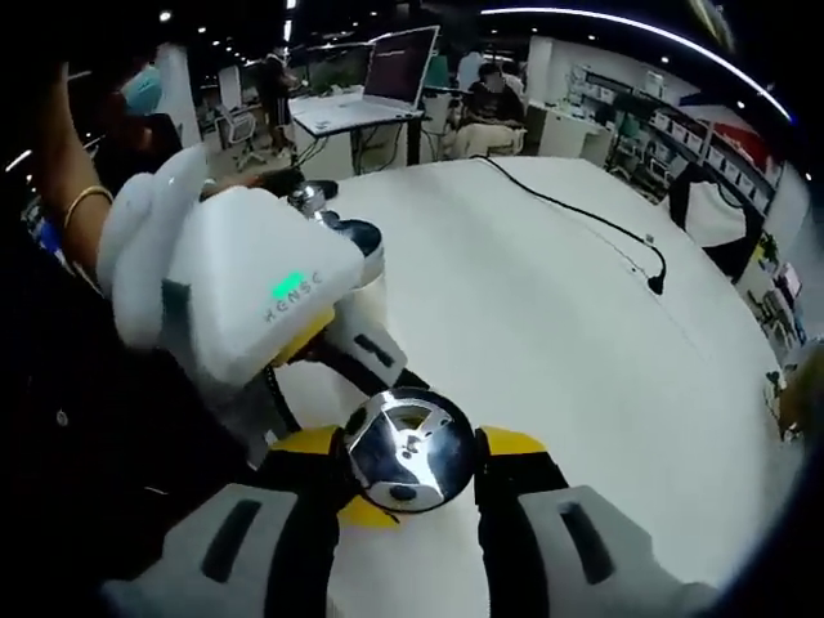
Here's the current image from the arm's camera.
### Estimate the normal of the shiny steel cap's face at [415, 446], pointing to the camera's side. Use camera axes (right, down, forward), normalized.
[0.12, -0.66, -0.74]

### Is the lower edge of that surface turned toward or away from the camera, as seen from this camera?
toward the camera

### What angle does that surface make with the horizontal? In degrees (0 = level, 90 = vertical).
6 deg

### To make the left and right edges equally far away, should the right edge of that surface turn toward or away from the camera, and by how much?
turn it 8 deg toward the camera

